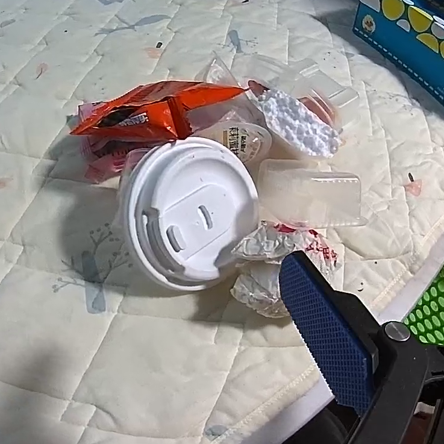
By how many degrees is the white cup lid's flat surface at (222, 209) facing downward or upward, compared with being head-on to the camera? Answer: 1 degree downward
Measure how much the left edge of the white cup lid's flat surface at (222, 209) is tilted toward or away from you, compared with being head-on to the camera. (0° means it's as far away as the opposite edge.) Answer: 38 degrees toward me
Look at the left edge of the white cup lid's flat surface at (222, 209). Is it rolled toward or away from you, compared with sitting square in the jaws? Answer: toward me
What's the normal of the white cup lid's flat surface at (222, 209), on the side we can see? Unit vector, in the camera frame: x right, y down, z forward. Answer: (0.61, 0.04, -0.79)
